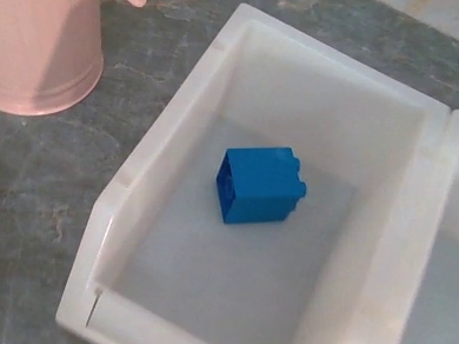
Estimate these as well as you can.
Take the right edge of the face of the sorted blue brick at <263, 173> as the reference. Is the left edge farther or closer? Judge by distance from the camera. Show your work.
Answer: Normal (right, down, forward): x=0.21, y=-0.51, z=-0.83
Result: Closer.
